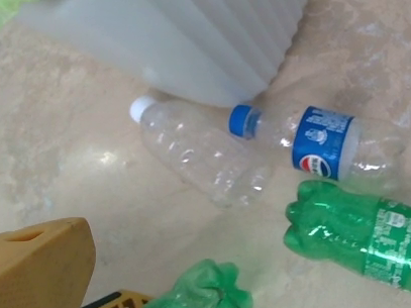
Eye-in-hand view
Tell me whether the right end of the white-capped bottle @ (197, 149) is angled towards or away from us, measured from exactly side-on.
towards us

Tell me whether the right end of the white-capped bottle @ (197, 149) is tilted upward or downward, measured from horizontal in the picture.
downward

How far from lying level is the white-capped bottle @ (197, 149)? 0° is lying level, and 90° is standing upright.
3 degrees

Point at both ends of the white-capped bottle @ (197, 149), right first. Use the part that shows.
(256, 197) and (136, 99)

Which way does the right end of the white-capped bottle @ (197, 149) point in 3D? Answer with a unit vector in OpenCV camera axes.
x=0.64, y=0.53, z=-0.55

